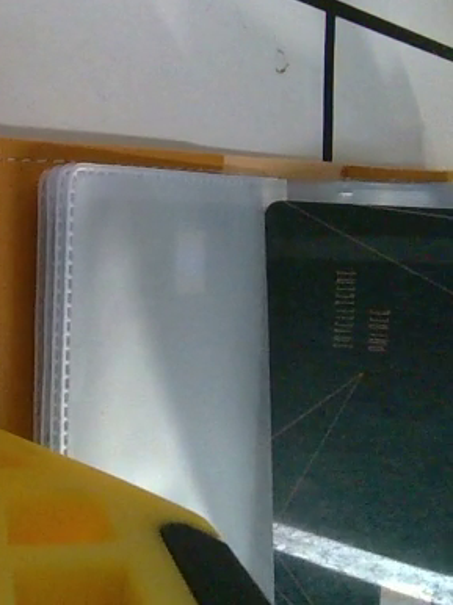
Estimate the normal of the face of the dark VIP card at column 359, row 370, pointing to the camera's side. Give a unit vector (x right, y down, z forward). (-0.08, 0.11, -0.99)
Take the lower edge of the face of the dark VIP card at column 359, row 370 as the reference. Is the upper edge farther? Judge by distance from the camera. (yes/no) no
